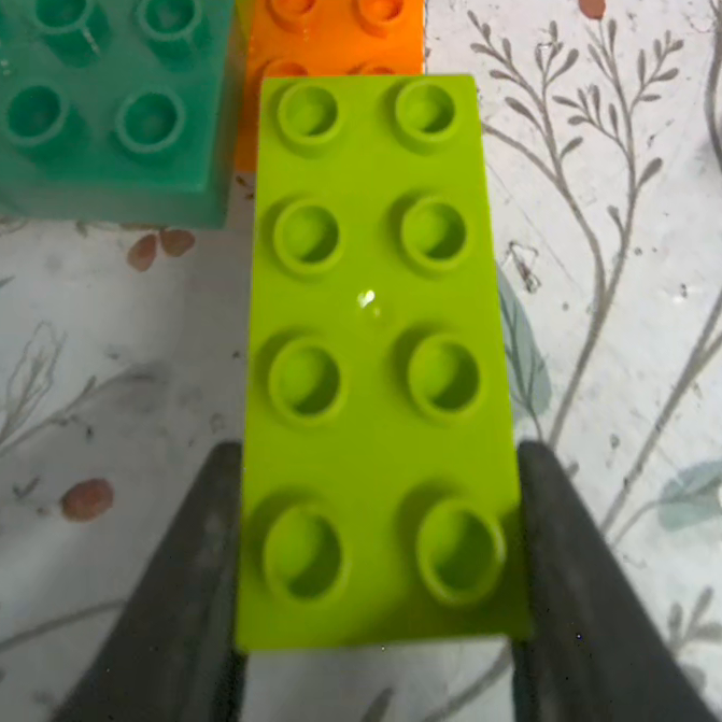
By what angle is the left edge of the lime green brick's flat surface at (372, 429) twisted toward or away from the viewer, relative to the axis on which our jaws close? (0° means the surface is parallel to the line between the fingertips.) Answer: Toward by 2°.
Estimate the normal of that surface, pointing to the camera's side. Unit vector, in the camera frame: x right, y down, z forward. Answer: [-0.01, -0.13, -0.99]
